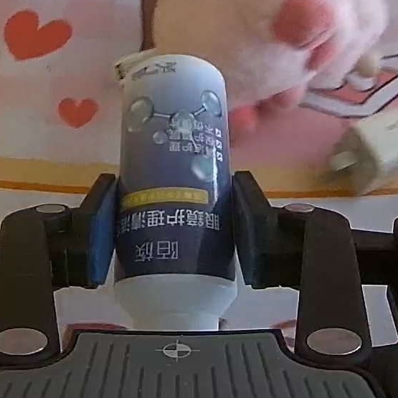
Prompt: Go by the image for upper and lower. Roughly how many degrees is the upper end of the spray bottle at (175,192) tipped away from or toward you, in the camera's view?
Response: Away by 22 deg

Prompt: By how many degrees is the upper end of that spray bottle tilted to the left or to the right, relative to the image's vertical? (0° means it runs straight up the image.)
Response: Left by 1 deg

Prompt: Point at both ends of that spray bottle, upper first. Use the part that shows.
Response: (174,52) and (177,331)

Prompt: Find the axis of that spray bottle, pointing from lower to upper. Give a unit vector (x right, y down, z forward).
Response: (-0.03, -0.94, 0.34)

